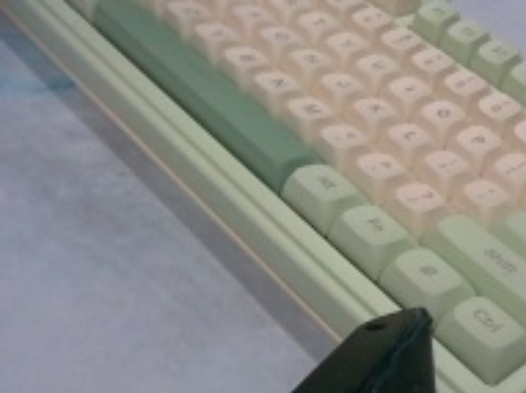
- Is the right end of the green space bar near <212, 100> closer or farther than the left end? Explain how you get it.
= Ends: right <302, 177>; left <98, 3>
Axis, left to right (right, down, forward): [0.50, 0.49, -0.72]
Result: closer
